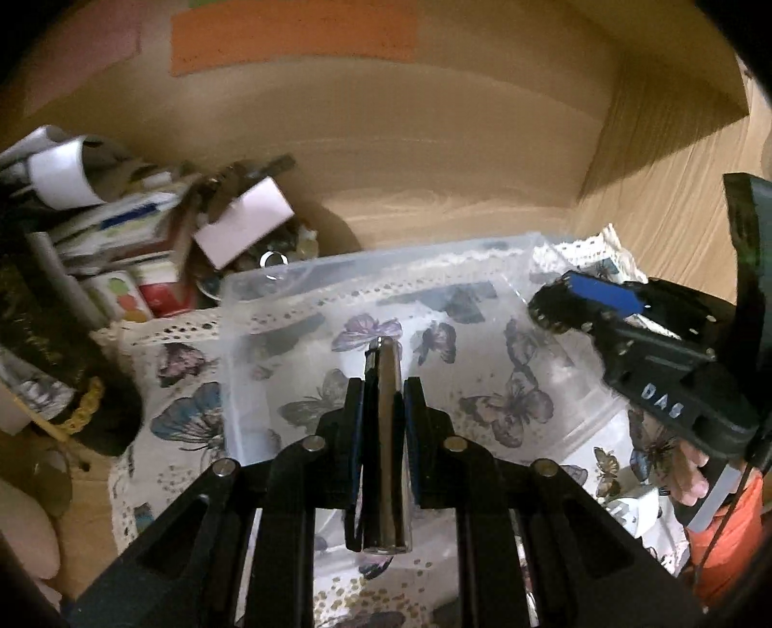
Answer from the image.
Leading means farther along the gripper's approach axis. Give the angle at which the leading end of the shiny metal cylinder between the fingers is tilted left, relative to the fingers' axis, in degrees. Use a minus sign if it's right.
0
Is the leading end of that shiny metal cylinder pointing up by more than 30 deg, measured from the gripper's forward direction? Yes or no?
no
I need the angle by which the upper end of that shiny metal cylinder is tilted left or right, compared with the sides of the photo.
0 deg
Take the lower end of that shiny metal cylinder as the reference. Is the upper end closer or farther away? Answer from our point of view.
farther away
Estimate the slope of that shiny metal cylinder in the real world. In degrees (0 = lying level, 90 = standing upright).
11 deg
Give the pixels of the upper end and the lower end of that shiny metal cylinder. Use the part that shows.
column 383, row 336 and column 385, row 554
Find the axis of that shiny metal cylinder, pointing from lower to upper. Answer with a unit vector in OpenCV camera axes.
(-0.01, -0.59, 0.81)
